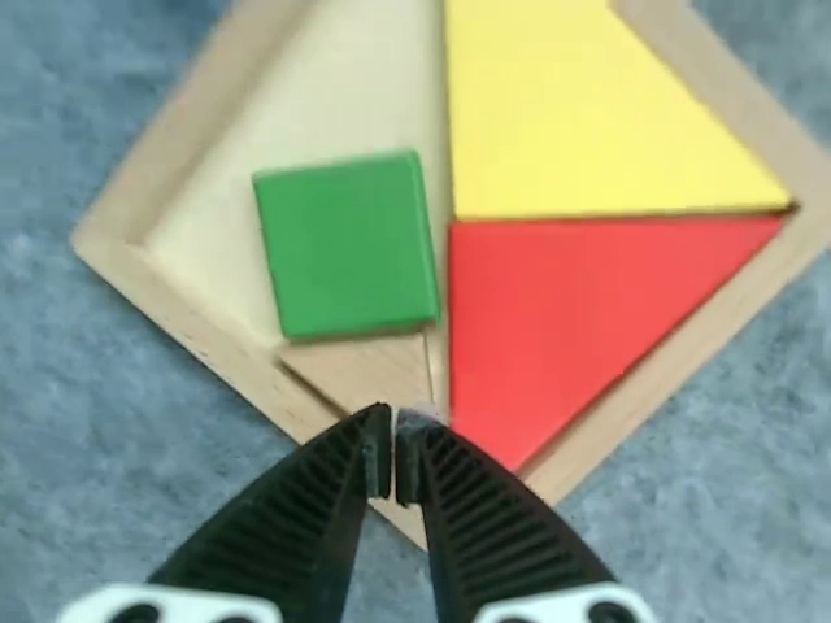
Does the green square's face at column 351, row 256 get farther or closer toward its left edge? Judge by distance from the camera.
Farther.
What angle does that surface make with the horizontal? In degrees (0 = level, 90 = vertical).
3°.
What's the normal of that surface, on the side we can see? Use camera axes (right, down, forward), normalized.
x=-0.09, y=0.19, z=-0.98
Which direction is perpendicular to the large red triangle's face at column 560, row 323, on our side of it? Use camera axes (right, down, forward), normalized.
x=-0.07, y=0.21, z=-0.98
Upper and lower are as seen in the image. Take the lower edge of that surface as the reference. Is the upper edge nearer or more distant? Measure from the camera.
Nearer.
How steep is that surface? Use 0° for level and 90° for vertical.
4°.
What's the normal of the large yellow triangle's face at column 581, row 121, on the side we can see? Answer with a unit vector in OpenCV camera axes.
x=-0.07, y=0.20, z=-0.98
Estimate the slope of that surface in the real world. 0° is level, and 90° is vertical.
5°.
